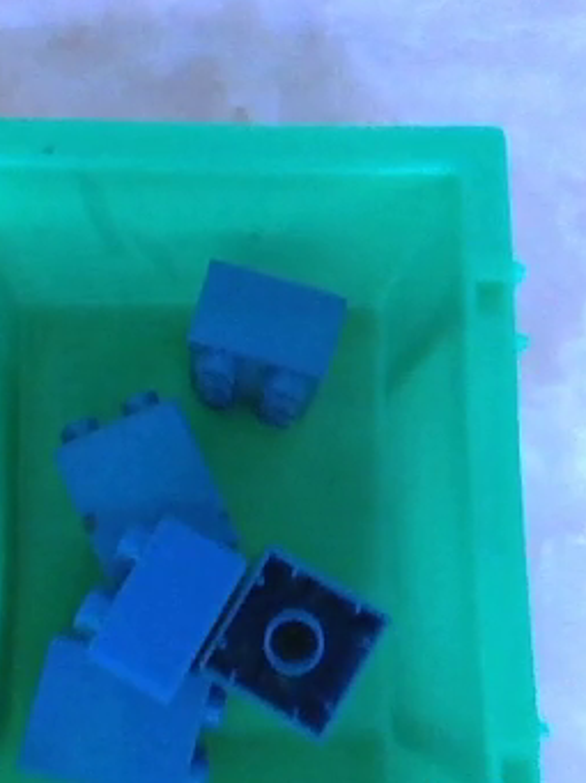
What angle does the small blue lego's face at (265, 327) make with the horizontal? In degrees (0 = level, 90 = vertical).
2°.

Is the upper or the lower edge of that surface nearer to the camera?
Lower.

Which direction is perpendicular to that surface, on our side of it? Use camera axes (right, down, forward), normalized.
x=0.09, y=-0.20, z=-0.98

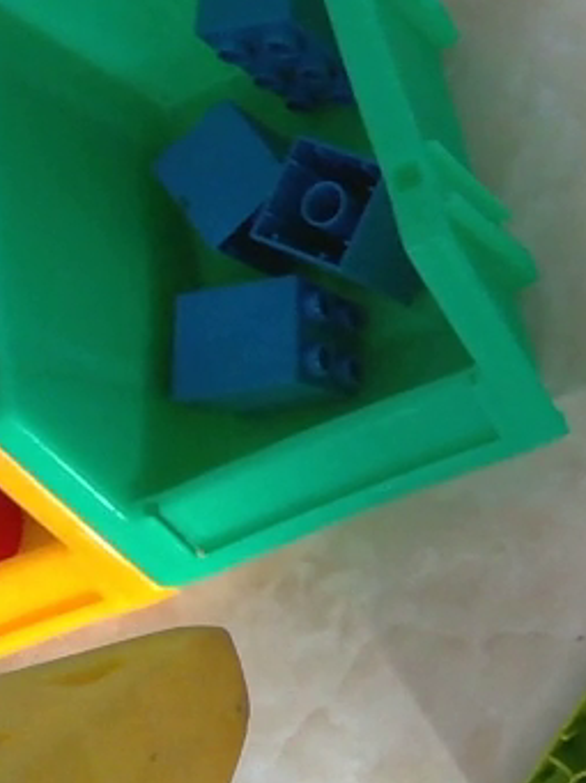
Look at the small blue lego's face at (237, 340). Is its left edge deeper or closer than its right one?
Deeper.

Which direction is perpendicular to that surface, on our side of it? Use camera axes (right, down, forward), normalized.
x=-0.55, y=-0.15, z=-0.82

